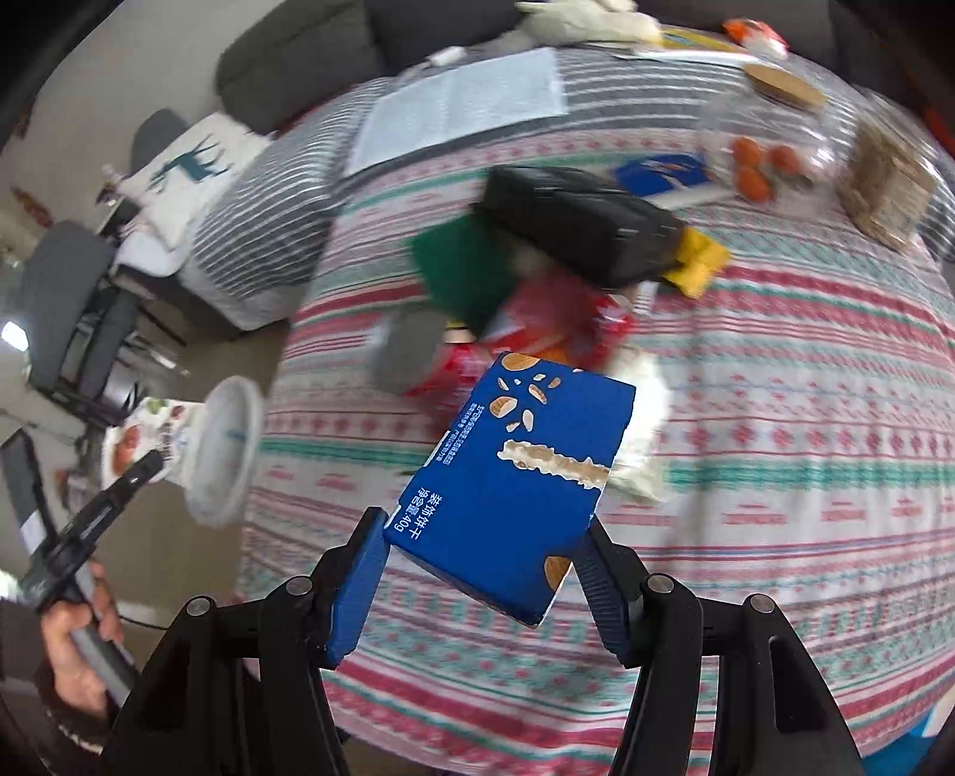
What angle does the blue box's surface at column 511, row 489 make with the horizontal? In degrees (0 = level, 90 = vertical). 14°.
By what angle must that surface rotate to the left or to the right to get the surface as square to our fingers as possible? Turn it to the right by 11°.
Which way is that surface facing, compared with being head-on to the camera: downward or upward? Upward.
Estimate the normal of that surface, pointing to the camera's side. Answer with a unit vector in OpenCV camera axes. (-0.15, -0.56, -0.82)
